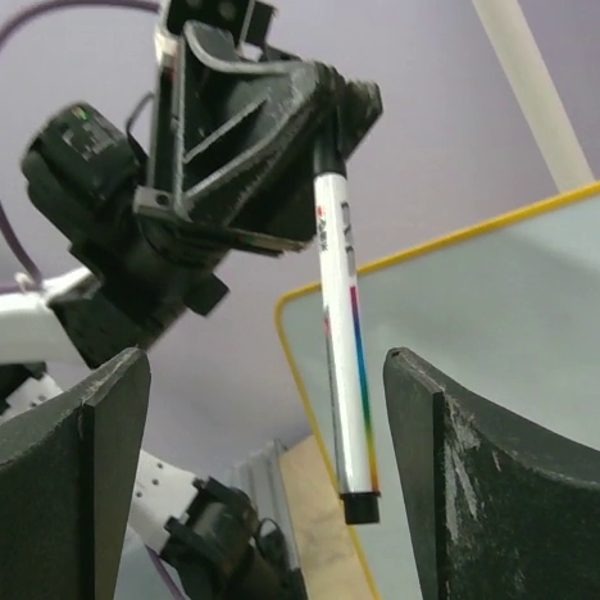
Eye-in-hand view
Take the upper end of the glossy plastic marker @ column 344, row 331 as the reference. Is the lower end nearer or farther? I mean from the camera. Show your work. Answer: Ends: lower column 362, row 523; upper column 327, row 148
Axis, upper to lower (right, down, forward): [0.06, 0.92, -0.39]
Result: Nearer.
